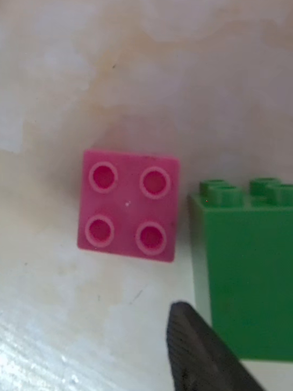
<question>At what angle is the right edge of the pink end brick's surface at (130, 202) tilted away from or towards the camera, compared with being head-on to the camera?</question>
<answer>0°</answer>
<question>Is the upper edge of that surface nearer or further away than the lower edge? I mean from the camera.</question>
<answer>nearer</answer>
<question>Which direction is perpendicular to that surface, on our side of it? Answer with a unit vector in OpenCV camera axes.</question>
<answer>[0.04, 0.19, -0.98]</answer>
